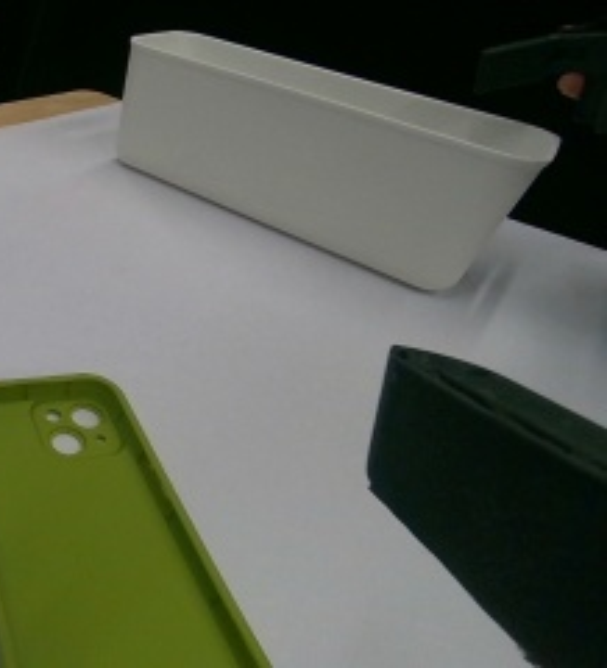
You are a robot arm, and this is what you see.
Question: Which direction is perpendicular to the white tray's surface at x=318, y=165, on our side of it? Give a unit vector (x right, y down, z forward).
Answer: (-0.35, 0.43, -0.83)

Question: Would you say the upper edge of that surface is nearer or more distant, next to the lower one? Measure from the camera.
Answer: nearer

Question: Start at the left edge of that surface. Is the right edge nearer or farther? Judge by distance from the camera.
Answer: nearer

